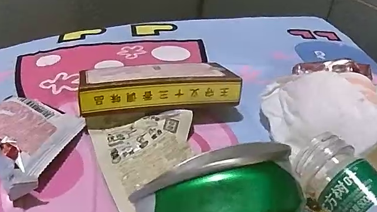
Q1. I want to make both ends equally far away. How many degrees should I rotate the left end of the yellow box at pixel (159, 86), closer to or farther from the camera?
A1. turn it farther from the camera by 14°

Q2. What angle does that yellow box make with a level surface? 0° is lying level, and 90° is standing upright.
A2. 1°

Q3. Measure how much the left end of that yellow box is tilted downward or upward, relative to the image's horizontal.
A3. down by 4°

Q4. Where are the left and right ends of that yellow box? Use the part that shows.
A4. (77, 94) and (241, 84)

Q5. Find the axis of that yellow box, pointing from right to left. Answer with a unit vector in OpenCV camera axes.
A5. x=-0.95, y=0.05, z=-0.30

